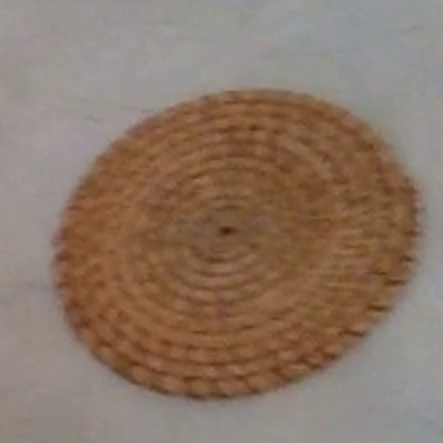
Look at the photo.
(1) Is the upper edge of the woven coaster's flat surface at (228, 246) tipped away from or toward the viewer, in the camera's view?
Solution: Away
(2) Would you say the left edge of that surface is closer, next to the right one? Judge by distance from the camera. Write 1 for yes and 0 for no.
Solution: 0
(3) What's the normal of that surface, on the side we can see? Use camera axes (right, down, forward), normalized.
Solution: (-0.18, -0.47, -0.86)
